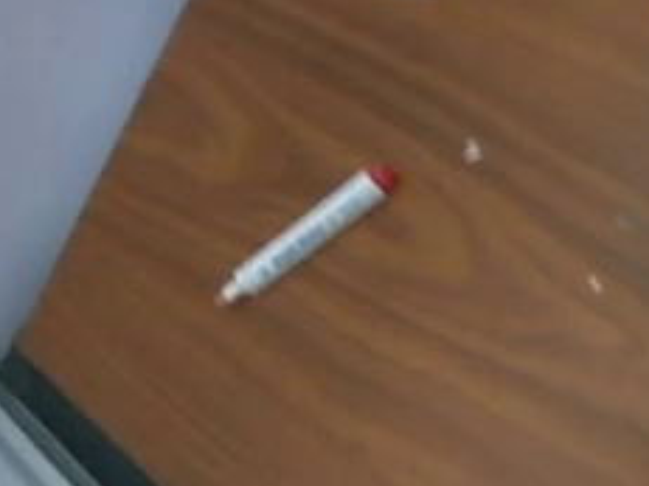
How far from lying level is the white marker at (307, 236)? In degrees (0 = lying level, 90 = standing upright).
1°
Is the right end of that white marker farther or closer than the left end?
closer
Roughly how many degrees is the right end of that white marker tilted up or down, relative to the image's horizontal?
37° up
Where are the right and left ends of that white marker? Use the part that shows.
(394, 169) and (219, 303)
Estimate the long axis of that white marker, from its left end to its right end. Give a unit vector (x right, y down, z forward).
(0.71, -0.54, -0.46)
